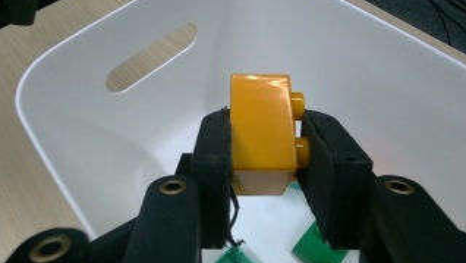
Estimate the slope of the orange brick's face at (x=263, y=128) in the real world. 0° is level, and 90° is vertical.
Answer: 12 deg.
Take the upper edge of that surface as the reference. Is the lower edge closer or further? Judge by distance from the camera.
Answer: Closer.
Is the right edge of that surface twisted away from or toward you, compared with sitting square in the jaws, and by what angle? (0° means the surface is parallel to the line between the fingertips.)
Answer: Toward me by 1 deg.
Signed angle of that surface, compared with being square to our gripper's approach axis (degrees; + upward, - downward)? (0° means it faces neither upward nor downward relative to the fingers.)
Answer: 40
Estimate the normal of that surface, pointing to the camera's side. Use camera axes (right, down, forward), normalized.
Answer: (-0.03, -0.32, -0.95)
